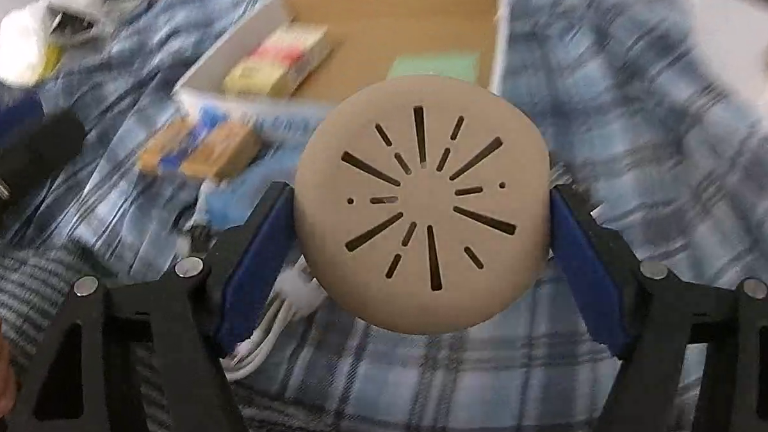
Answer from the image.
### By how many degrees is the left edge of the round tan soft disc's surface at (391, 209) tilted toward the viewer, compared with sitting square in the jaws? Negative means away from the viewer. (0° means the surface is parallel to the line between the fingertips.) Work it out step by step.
Normal (right, down, forward): x=-0.11, y=-0.16, z=-0.98
Line between the fingertips: x=1.00, y=0.02, z=-0.08
Result: -2

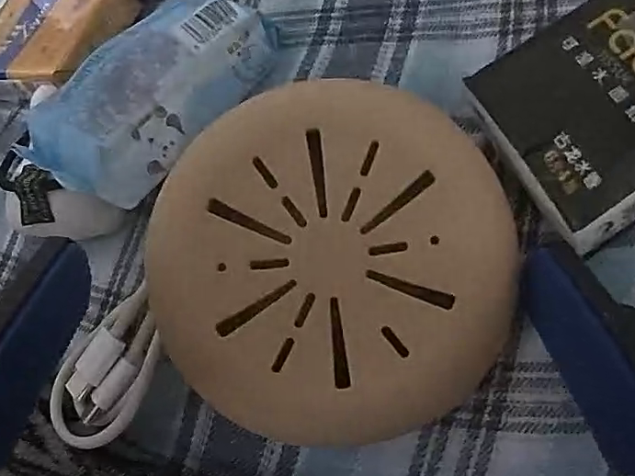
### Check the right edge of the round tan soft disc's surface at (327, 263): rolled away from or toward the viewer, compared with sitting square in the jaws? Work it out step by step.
Normal (right, down, forward): x=-0.17, y=-0.17, z=-0.97
Line between the fingertips: x=1.00, y=0.00, z=0.03
Result: Toward.

